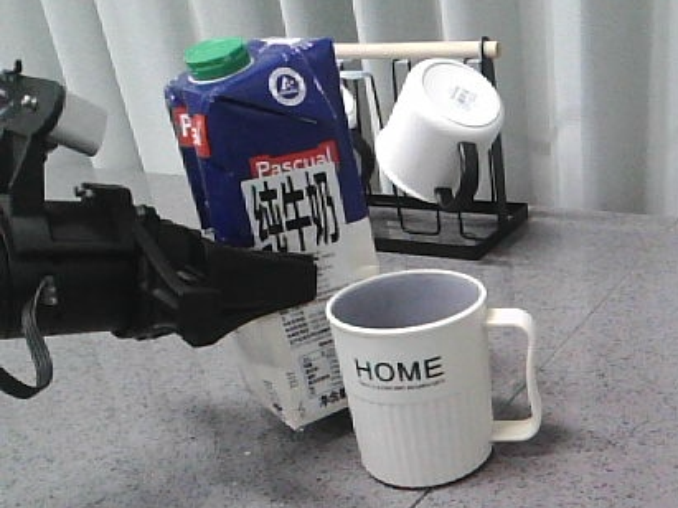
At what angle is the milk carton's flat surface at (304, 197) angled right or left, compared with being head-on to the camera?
24 degrees right
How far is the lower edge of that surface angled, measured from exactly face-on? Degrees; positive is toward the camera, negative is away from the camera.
-9
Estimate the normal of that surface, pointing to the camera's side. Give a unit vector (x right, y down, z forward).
x=0.44, y=0.20, z=-0.87
